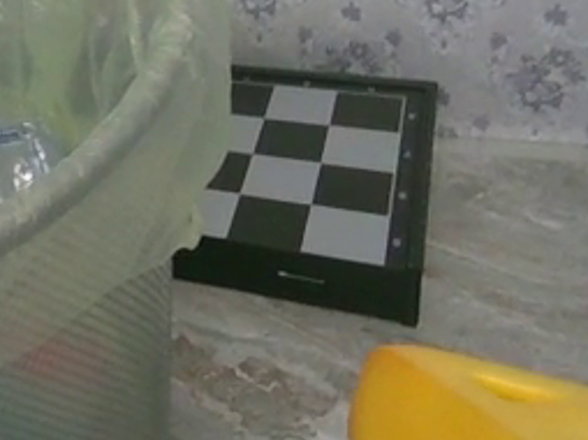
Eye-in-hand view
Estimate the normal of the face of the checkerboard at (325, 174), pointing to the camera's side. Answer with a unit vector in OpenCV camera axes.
x=0.03, y=-0.74, z=-0.67
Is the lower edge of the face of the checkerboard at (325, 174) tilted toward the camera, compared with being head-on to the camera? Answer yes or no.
yes
